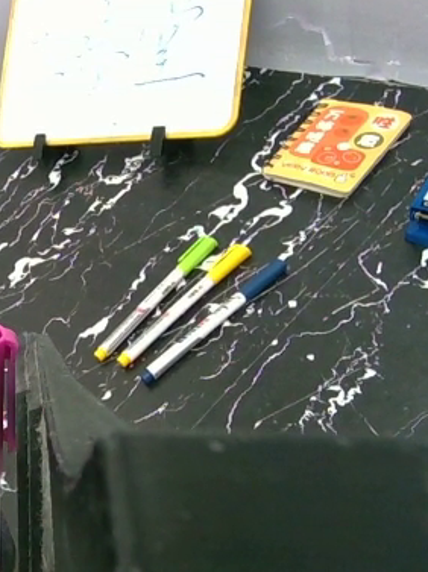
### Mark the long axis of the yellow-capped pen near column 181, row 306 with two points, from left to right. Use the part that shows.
column 119, row 363 and column 245, row 246

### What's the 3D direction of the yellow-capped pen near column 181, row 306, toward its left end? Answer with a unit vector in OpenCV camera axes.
(-0.67, 0.65, -0.36)

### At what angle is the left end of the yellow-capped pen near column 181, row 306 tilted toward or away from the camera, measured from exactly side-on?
18° toward the camera

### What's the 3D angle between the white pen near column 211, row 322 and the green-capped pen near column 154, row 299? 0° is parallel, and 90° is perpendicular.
9°

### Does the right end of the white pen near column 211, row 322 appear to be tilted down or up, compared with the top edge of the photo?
up

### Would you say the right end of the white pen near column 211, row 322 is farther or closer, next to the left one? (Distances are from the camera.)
farther

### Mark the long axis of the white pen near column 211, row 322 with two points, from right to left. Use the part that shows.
column 285, row 262 and column 141, row 379

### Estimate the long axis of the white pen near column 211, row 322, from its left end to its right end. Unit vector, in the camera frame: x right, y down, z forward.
(0.72, -0.61, 0.33)

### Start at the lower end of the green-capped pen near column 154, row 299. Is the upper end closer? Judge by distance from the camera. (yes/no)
no

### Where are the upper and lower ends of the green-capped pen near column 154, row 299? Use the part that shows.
column 212, row 237 and column 97, row 358

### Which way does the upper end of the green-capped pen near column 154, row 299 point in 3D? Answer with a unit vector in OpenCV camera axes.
(0.60, -0.69, 0.41)

